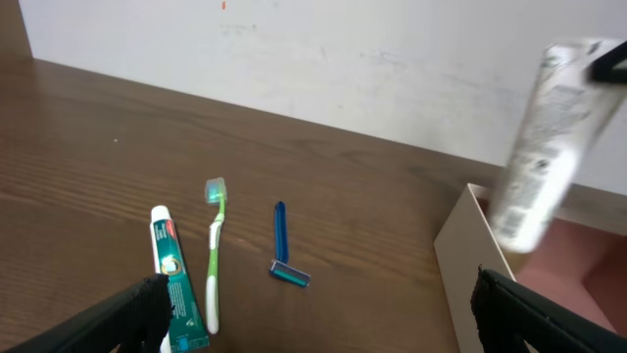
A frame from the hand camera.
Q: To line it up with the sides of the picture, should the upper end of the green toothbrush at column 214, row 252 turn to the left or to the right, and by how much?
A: turn it 3° left
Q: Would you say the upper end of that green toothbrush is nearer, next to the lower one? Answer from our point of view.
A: nope
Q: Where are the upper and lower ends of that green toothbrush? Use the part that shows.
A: column 219, row 177 and column 209, row 334
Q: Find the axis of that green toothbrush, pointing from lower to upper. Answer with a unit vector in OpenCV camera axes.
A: x=-0.20, y=-0.57, z=0.80
